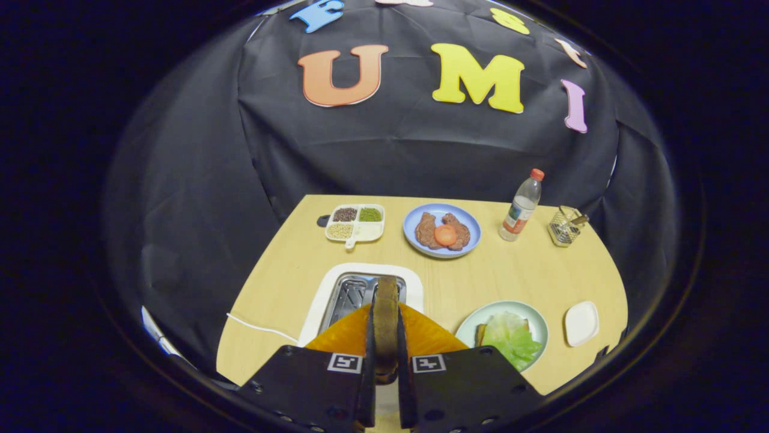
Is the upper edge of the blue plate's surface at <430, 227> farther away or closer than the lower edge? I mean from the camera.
farther away
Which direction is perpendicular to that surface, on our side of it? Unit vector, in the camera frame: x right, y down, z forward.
(-0.04, -0.75, -0.66)
